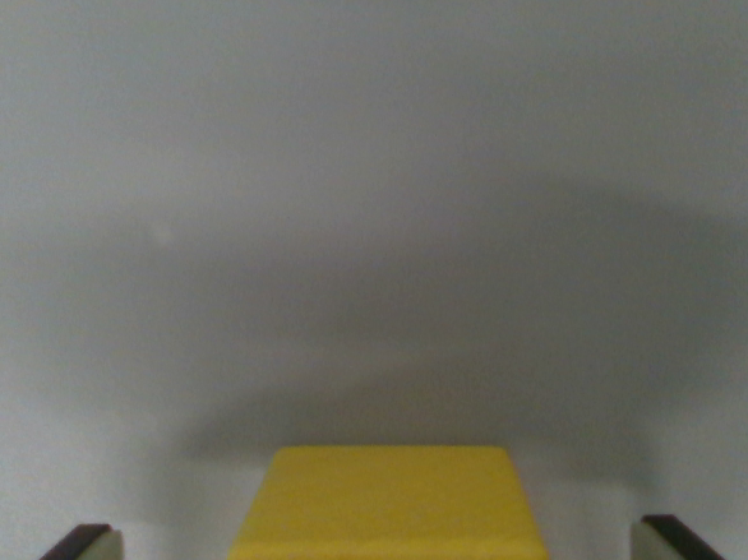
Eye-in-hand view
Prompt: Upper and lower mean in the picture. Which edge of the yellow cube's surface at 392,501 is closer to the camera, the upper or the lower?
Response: lower

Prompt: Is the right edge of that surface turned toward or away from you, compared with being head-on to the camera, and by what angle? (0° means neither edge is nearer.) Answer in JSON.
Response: {"direction": "away", "degrees": 1}

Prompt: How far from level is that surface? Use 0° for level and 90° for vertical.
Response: 90 degrees

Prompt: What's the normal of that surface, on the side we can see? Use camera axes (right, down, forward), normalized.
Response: x=0.00, y=-0.99, z=-0.10

